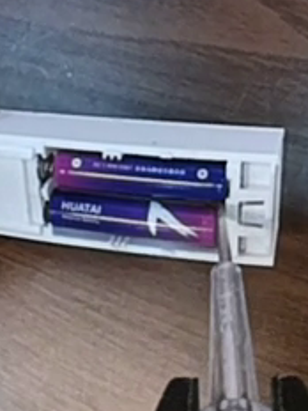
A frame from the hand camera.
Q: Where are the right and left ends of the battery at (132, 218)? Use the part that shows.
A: (218, 227) and (47, 208)
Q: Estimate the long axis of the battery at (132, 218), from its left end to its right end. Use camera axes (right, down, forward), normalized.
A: x=0.98, y=0.10, z=-0.20
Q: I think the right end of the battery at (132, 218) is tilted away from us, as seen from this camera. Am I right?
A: No
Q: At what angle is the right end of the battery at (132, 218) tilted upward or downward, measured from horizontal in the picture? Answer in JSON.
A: {"direction": "down", "degrees": 6}
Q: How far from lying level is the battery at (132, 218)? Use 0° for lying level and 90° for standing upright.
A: 7°
